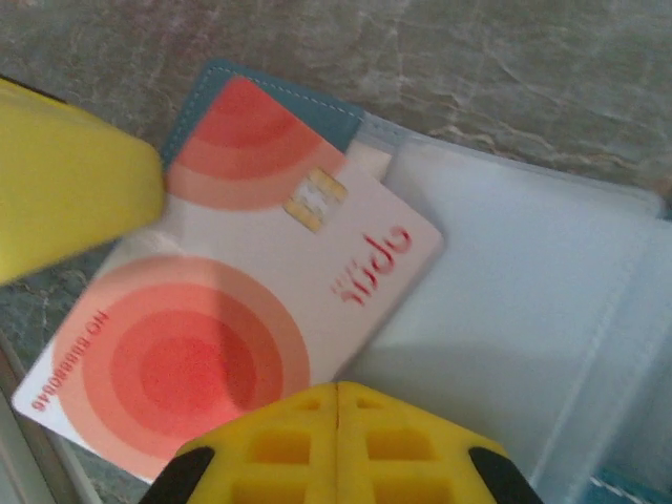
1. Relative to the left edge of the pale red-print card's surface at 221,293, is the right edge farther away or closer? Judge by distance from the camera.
closer
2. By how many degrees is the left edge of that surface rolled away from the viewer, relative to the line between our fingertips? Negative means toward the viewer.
7
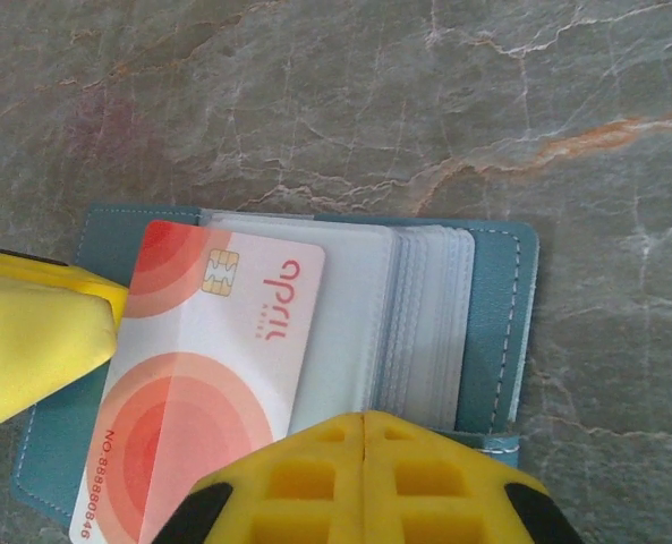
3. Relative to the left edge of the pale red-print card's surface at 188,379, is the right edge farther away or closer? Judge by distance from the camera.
closer
